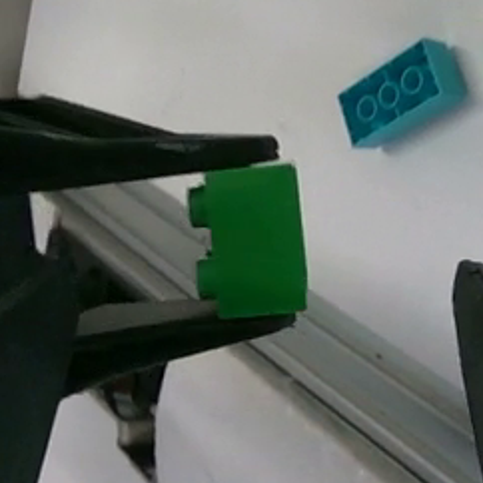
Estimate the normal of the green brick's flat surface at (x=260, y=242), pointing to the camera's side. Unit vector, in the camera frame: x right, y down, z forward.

[-0.19, 0.19, -0.96]

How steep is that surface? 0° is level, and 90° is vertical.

41°

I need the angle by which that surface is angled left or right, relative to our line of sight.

10° left

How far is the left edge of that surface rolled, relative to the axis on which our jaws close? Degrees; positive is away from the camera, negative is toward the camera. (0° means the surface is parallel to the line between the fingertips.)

7

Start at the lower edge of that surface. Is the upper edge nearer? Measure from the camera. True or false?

True

